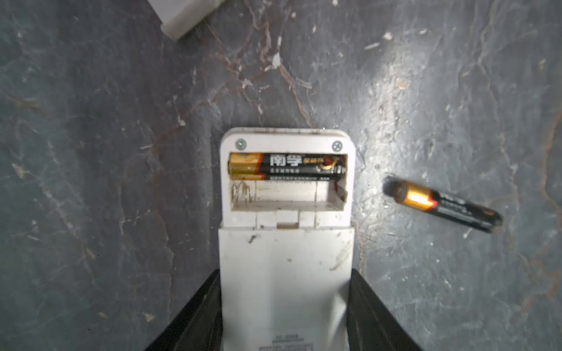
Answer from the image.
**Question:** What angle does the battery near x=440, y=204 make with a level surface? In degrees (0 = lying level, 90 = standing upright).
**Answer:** 0 degrees

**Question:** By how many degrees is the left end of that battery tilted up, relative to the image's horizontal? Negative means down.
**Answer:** 18

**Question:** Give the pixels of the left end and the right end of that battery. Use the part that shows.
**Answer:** x=393, y=189 and x=501, y=225

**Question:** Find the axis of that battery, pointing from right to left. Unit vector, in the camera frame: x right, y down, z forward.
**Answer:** [-0.96, -0.29, -0.06]

